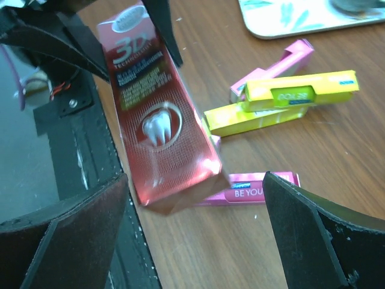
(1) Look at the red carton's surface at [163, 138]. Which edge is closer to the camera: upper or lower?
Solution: lower
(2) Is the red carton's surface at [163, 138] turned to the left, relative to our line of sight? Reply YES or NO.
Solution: YES
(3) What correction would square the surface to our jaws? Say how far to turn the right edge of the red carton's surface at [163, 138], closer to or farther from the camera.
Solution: turn it 20° farther from the camera
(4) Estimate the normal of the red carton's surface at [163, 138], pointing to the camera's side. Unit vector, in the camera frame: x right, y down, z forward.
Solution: x=-0.36, y=-0.39, z=-0.85
